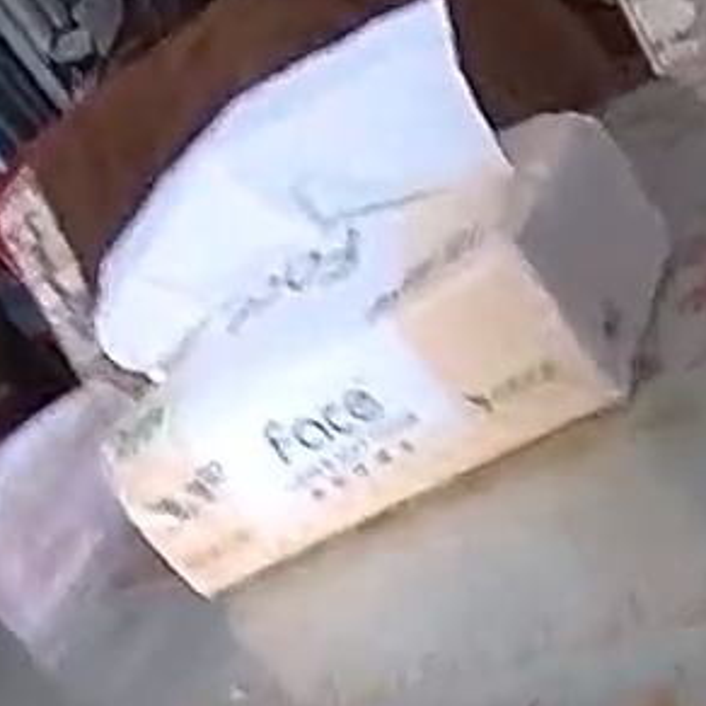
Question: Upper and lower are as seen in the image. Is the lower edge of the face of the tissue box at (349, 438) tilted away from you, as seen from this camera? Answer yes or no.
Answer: Yes

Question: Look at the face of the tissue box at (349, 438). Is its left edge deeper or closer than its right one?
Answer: Deeper

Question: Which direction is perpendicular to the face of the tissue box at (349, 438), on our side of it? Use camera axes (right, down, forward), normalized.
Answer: (-0.31, 0.48, -0.82)

